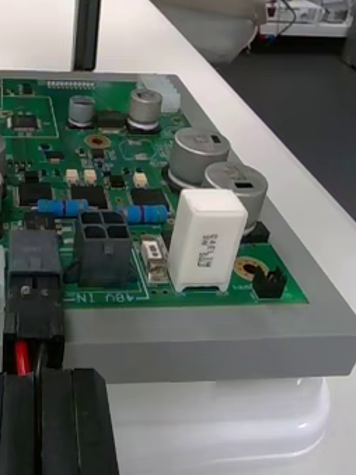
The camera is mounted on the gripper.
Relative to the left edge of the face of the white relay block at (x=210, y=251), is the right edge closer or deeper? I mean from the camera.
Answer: Deeper.
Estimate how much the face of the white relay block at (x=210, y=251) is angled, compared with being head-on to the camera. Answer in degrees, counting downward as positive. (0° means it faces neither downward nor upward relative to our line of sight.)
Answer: 40
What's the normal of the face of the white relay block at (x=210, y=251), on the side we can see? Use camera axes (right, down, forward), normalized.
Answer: (0.21, 0.60, -0.77)
